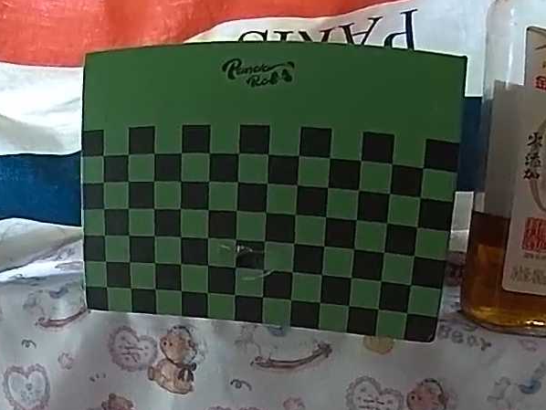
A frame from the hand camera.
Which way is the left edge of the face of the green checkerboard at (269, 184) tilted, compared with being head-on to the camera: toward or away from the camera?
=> Away from the camera.
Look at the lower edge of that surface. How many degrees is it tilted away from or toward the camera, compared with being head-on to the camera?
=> 4° away from the camera.
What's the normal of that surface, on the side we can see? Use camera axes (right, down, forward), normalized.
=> [-0.19, 0.10, -0.98]
